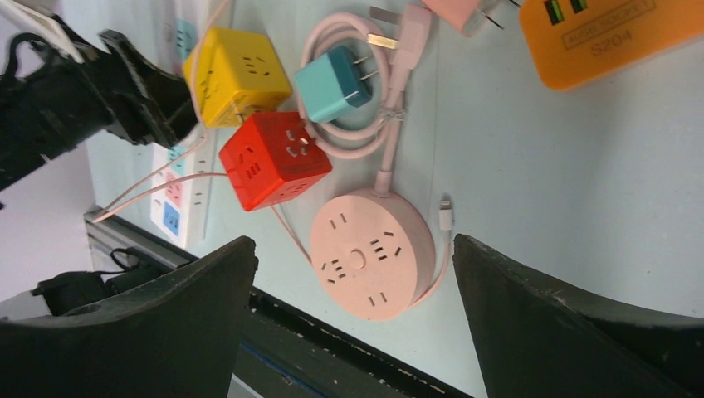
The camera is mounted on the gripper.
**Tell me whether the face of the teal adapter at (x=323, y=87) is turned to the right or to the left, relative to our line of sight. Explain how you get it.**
Normal (right, down, forward): x=-0.41, y=0.11, z=-0.91
Result: to the left

